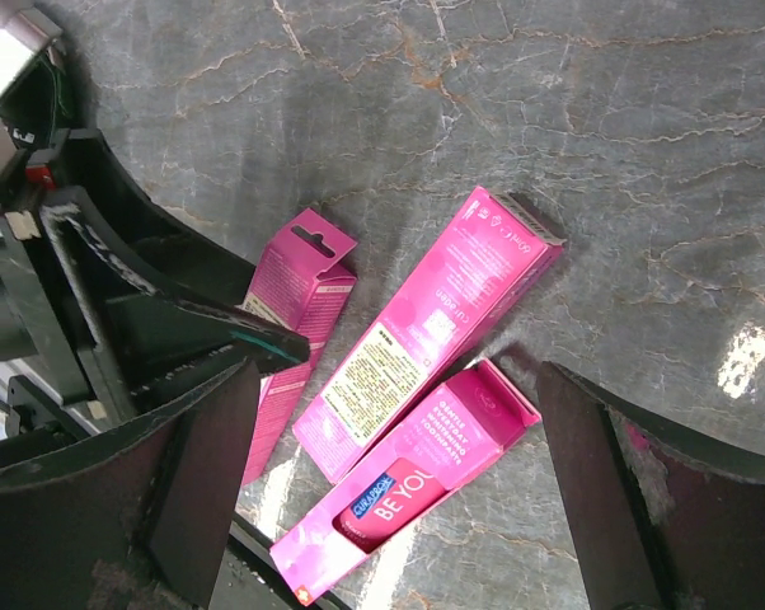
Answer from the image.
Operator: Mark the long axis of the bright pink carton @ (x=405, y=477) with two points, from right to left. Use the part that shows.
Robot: (x=513, y=385) and (x=285, y=579)
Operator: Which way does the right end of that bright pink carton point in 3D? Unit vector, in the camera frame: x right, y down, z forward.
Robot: x=0.60, y=-0.67, z=-0.44
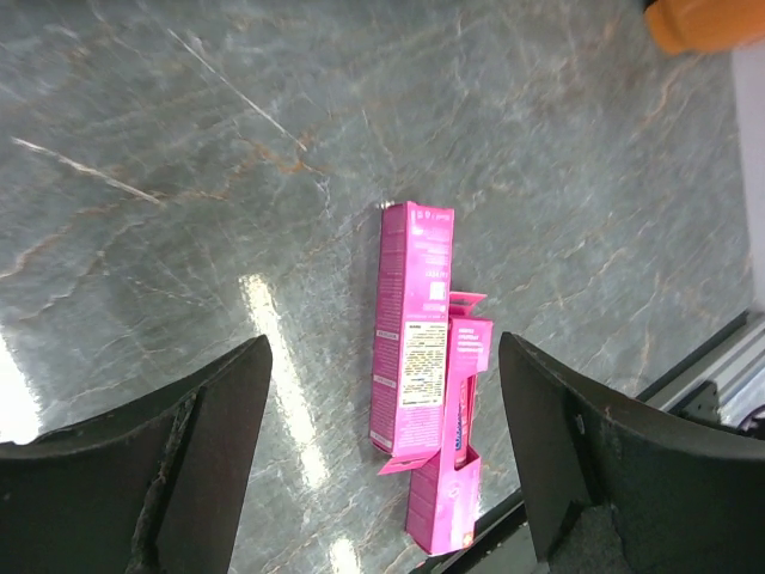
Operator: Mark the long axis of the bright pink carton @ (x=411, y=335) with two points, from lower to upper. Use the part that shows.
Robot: (x=399, y=474) and (x=421, y=203)
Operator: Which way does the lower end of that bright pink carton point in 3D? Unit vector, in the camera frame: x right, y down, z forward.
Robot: x=-0.08, y=1.00, z=0.01
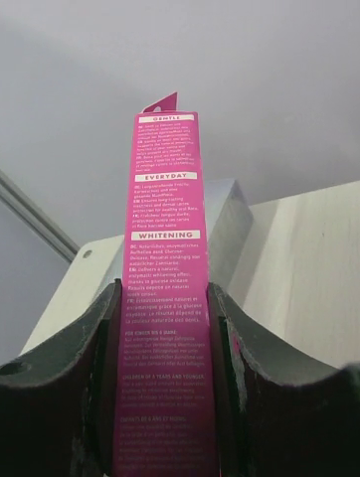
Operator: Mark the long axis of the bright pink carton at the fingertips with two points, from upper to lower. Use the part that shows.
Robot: (x=167, y=94) and (x=160, y=476)
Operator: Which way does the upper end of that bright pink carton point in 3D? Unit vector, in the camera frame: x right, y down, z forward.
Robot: x=0.00, y=-0.85, z=0.52
